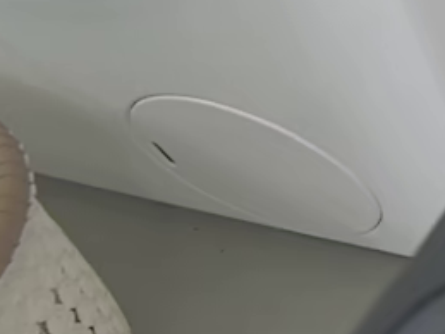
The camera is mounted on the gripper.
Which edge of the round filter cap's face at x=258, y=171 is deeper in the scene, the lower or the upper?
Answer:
lower
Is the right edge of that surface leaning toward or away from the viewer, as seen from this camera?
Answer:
toward
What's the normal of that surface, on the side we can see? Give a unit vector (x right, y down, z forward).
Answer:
x=-0.47, y=0.82, z=-0.33
